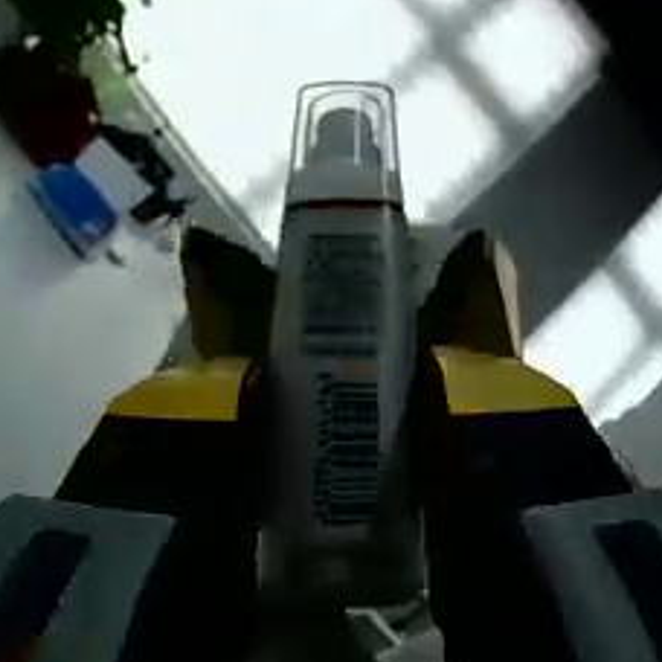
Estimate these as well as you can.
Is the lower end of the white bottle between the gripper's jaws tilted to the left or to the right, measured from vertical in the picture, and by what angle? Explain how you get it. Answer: Ends: lower (x=335, y=605); upper (x=346, y=85)
Result: To the left by 1°.
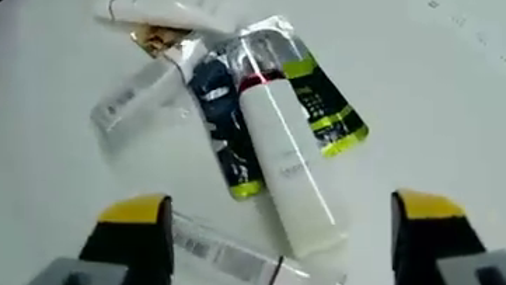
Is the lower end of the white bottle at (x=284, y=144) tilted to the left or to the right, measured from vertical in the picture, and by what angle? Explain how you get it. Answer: Ends: lower (x=324, y=250); upper (x=246, y=37)
Result: To the right by 20°.
